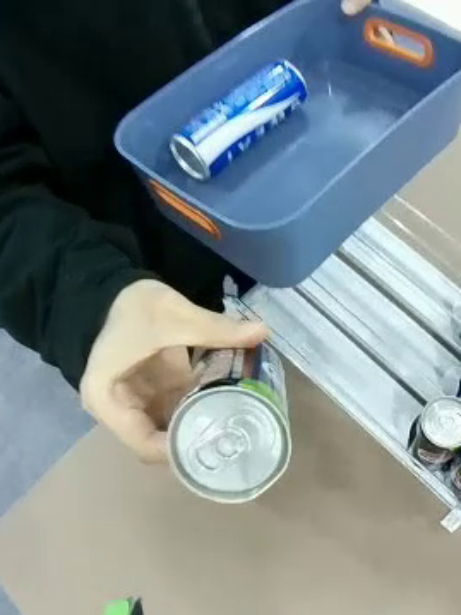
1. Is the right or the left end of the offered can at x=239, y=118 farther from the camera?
Right
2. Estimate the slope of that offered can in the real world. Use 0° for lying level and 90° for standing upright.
1 degree
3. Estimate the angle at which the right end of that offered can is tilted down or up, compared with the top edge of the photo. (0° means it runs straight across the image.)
Up by 37 degrees
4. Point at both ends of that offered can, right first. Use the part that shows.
x=301, y=74 and x=179, y=165
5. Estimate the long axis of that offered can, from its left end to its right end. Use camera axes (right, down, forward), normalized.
(0.71, -0.67, 0.21)
